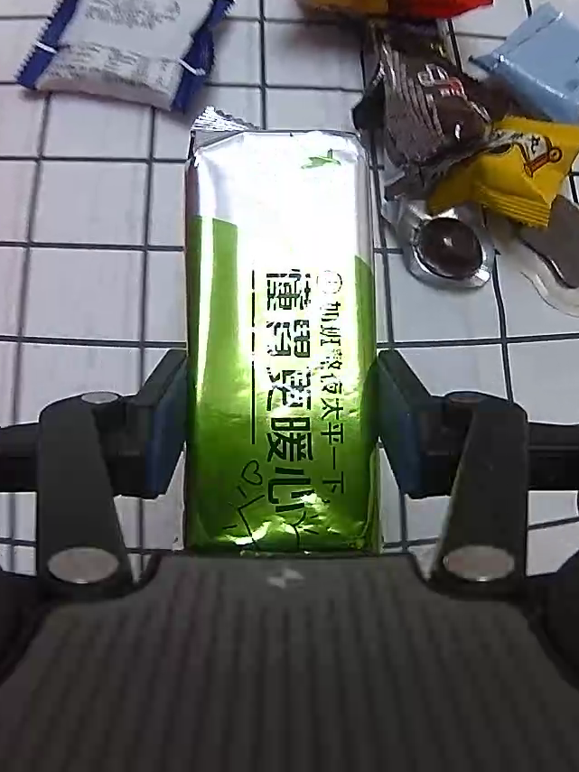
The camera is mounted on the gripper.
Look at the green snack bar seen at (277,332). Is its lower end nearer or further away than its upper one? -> nearer
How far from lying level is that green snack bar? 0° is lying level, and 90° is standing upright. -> 4°
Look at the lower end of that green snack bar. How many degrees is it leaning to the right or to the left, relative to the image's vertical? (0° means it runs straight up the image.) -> 1° to the right
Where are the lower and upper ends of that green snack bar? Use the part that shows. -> (281,555) and (272,107)
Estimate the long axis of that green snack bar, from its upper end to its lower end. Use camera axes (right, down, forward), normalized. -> [0.02, 1.00, -0.07]
